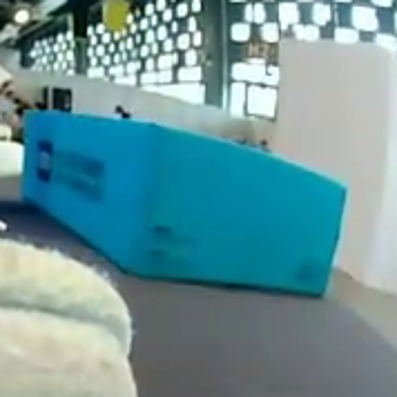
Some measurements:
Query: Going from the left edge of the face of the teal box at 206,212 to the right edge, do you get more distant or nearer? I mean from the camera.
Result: More distant.
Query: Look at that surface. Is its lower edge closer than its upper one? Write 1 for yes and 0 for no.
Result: 0
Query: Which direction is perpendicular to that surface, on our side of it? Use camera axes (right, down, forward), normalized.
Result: [0.57, 0.22, -0.79]
